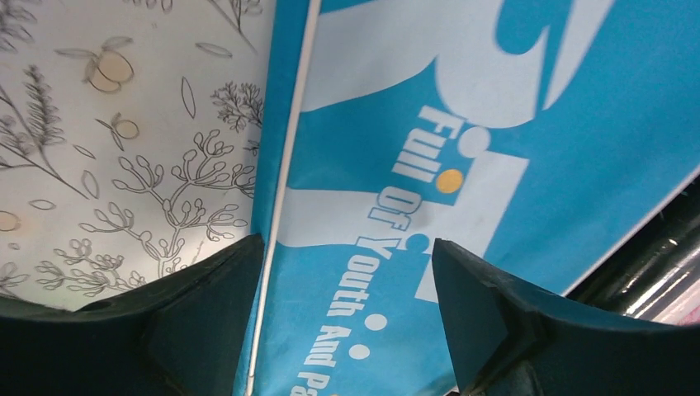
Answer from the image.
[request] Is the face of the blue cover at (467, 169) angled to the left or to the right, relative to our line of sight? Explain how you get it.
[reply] Normal (right, down, forward): (0.13, 0.51, -0.85)
Result: to the right
